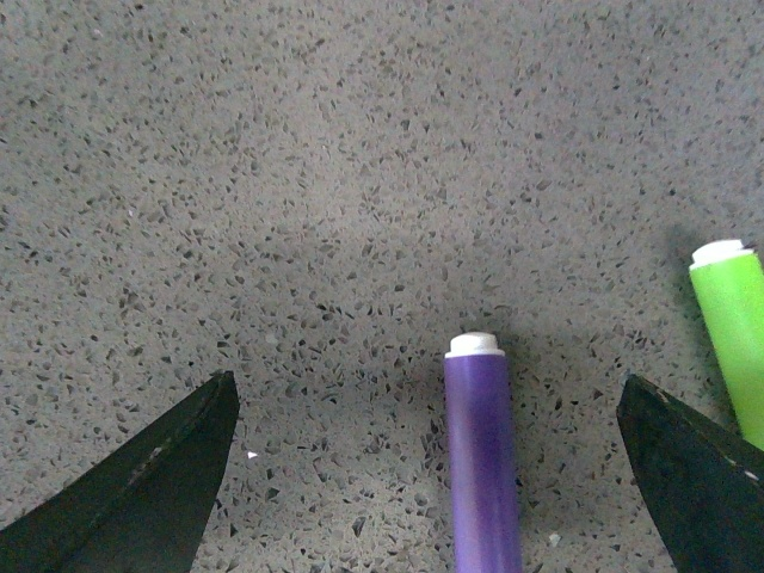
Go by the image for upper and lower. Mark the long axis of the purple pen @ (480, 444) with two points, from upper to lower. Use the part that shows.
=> (471, 333) and (491, 572)
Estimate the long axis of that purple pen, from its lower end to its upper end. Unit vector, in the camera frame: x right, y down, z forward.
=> [-0.06, -0.98, 0.18]
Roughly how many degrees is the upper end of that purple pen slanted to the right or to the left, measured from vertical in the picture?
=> 5° left
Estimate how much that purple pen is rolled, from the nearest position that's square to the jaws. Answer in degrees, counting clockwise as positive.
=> -6
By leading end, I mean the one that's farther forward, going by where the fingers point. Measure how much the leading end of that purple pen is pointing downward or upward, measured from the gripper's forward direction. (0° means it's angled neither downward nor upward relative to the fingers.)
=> 50° up
